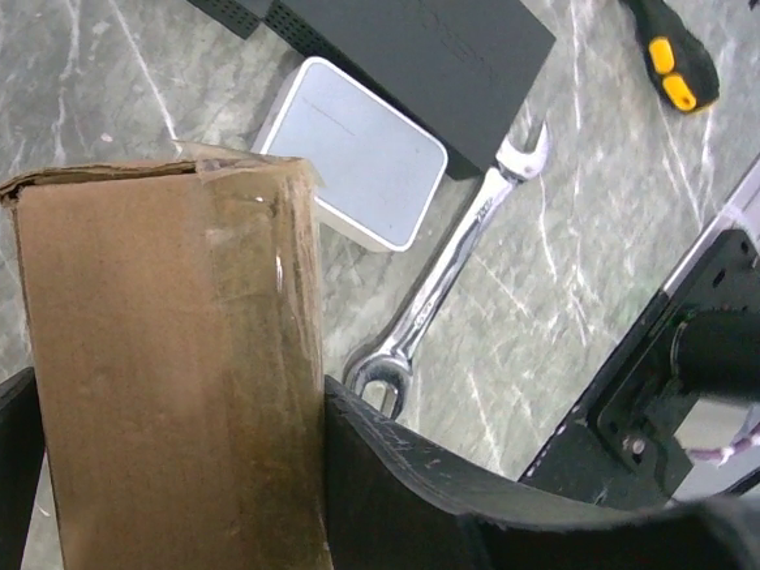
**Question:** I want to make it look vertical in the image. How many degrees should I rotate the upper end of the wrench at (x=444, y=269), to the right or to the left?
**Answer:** Turn it 33 degrees to the left.

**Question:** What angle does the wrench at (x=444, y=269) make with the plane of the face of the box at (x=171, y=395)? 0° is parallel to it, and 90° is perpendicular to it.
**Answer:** 4 degrees.

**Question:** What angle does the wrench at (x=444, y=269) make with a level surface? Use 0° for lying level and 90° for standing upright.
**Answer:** 1 degree.

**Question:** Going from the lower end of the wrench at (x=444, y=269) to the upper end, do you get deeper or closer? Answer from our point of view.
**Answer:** Deeper.

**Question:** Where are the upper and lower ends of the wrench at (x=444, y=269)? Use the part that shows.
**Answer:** (x=539, y=122) and (x=361, y=398)

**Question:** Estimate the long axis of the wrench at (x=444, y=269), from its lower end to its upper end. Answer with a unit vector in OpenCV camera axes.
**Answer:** [0.51, -0.81, 0.30]

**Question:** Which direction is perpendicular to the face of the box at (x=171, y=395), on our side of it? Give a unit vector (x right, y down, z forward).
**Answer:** [0.45, 0.03, -0.89]

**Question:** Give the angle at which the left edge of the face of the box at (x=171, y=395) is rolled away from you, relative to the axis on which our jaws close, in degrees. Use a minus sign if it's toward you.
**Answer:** -10

